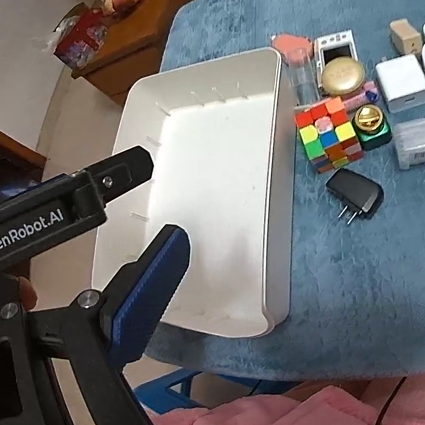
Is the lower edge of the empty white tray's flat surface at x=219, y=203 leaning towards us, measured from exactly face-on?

Yes.

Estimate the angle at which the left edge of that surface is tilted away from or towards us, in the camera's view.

33° away from us.

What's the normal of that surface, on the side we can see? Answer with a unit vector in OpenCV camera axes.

(-0.55, -0.23, -0.81)

